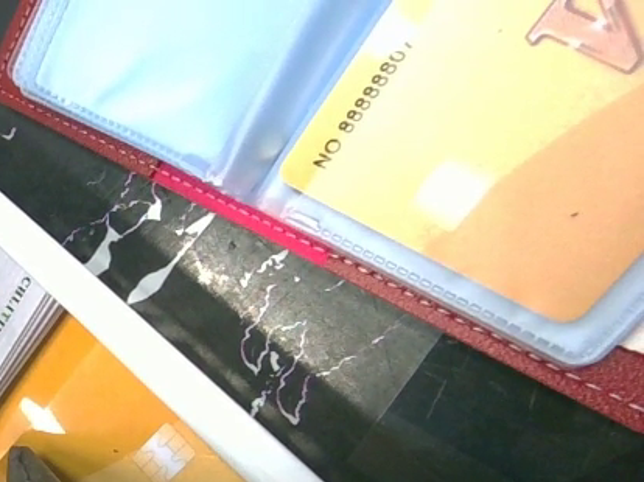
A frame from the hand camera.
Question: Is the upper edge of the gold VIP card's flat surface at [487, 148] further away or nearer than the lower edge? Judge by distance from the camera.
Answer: further away

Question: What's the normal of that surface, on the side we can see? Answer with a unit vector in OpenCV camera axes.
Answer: x=-0.14, y=-0.18, z=-0.97

